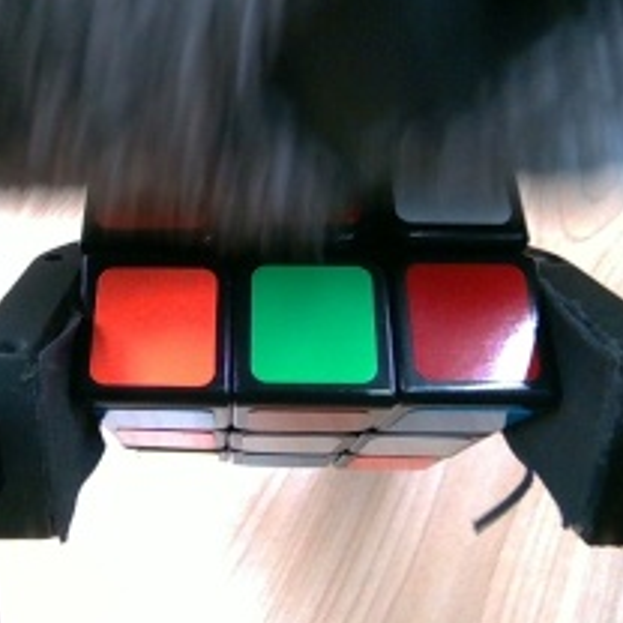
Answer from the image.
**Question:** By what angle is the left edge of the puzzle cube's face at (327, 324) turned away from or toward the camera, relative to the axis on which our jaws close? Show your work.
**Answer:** Normal (right, down, forward): x=0.09, y=-0.28, z=-0.96
Line between the fingertips: x=0.99, y=0.00, z=0.13
Result: Away by 2 degrees.

